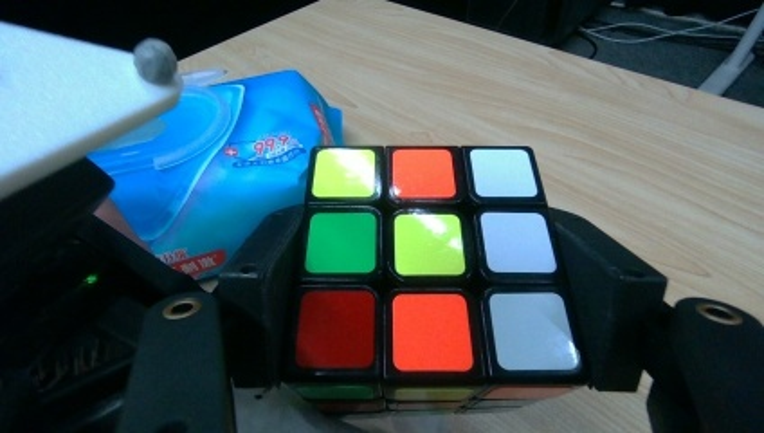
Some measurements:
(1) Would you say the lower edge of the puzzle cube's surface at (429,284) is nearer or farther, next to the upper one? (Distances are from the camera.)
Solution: Nearer.
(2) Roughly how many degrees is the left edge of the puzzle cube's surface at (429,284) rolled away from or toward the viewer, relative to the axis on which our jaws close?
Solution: Away by 2 degrees.
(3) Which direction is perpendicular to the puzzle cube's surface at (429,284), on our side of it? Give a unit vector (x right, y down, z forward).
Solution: (-0.02, -0.53, -0.84)
